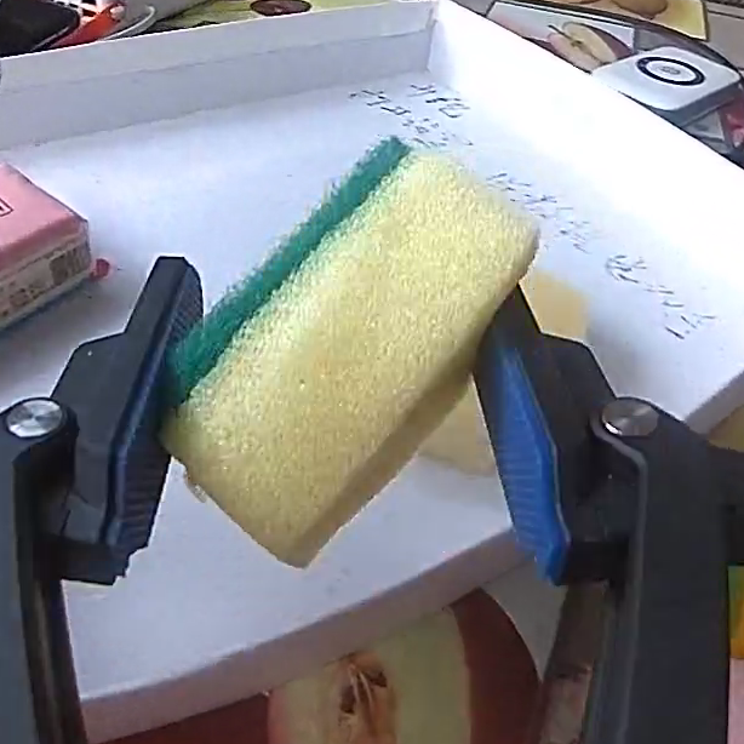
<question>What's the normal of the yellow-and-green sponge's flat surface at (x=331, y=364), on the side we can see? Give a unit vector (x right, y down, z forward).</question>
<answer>[0.02, -0.17, -0.99]</answer>
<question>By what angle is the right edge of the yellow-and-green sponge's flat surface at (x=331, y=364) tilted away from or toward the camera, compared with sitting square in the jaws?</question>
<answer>Toward by 2°</answer>
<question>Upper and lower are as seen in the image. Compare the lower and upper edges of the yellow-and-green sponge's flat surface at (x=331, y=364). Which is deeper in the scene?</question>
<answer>Upper</answer>
